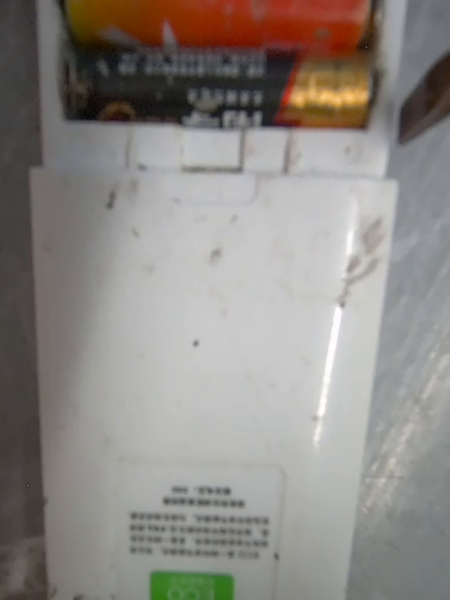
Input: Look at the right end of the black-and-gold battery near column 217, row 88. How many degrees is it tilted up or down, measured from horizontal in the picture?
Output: 2 degrees down
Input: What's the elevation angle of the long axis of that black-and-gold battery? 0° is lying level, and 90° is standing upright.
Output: 1 degree
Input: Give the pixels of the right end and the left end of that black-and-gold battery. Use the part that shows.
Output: column 373, row 92 and column 64, row 84
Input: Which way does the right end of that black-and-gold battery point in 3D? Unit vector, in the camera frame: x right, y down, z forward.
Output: [1.00, 0.05, 0.02]
